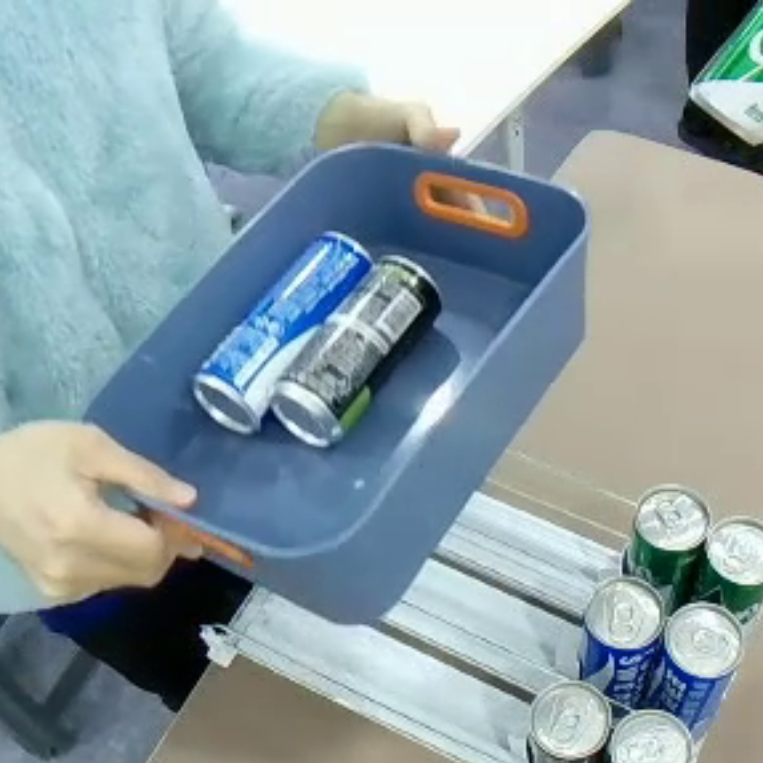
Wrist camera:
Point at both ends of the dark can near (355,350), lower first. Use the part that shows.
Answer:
(290,431) and (422,270)
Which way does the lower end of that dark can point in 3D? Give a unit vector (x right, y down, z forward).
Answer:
(-0.56, 0.72, -0.41)
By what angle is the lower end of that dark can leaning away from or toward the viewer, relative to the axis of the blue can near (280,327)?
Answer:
2° toward the viewer
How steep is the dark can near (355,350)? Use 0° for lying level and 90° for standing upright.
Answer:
4°
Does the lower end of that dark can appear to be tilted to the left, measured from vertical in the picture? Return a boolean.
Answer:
True
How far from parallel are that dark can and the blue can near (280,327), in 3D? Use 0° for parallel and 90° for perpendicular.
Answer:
3°
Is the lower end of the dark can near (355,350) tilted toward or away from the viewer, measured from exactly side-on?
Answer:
Toward the viewer
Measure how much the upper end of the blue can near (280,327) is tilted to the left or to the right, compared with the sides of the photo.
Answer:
39° to the right
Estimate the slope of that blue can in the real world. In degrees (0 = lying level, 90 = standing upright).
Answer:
6°
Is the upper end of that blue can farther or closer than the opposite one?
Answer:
Farther
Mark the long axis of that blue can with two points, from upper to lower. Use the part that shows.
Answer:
(352,239) and (211,417)
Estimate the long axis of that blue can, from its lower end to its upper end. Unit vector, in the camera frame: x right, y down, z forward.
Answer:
(0.55, -0.75, 0.37)
